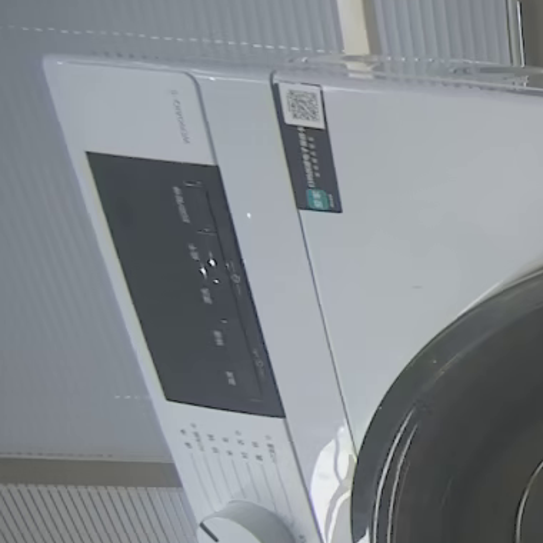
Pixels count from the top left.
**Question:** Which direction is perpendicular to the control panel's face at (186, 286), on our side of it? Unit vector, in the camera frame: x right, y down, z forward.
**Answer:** (-0.61, 0.31, -0.73)

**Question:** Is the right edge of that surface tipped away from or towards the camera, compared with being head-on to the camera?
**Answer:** Towards the camera

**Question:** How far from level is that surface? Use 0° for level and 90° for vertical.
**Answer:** 81°

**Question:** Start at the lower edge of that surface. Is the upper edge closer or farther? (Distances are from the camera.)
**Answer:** Closer

